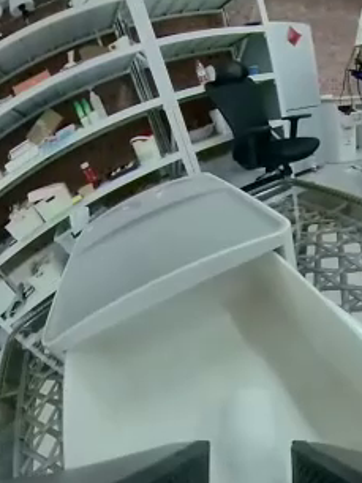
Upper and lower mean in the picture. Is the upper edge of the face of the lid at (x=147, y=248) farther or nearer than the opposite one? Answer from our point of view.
farther
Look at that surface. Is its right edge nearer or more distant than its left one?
nearer
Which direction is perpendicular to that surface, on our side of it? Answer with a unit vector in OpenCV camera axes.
x=-0.37, y=-0.82, z=-0.43
